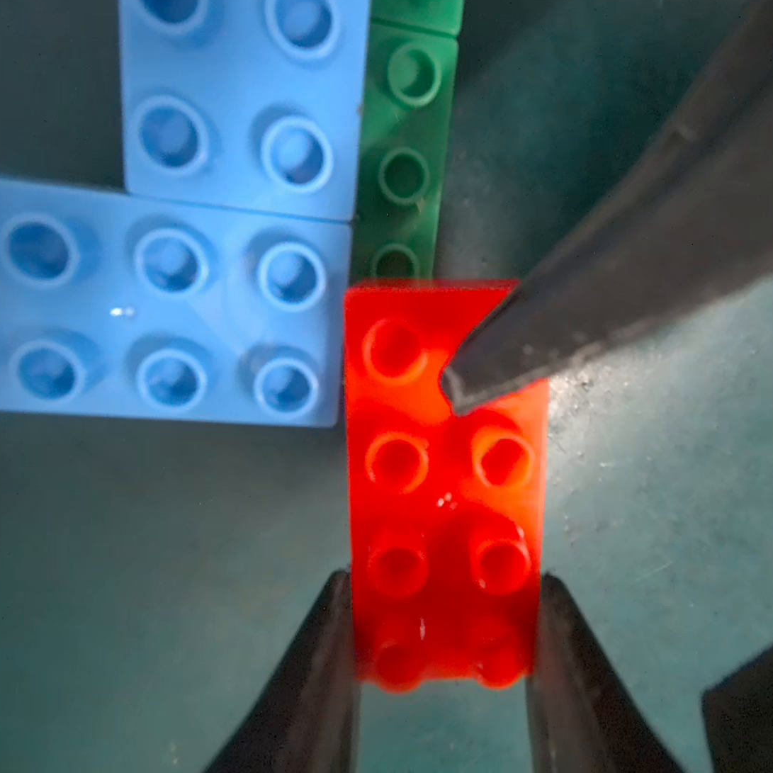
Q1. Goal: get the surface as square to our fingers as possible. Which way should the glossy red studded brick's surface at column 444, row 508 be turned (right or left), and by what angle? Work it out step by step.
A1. Normal (right, down, forward): x=-0.06, y=0.23, z=-0.97
Fingers: x=0.11, y=-0.53, z=0.84
Result: turn it left by 4°

